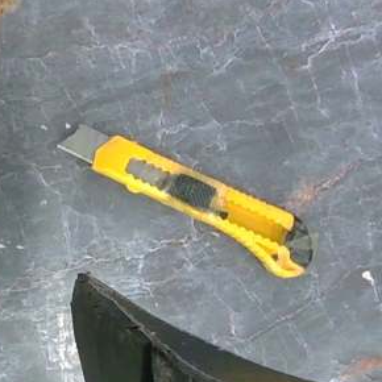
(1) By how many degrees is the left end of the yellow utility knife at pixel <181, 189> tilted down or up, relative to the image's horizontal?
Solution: 26° up
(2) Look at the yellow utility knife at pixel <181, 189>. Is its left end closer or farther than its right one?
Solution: closer
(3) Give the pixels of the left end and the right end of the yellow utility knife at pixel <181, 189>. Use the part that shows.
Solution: <65, 132> and <315, 255>
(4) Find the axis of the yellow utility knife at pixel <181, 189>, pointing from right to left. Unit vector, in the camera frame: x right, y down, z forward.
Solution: (-0.84, -0.46, -0.28)
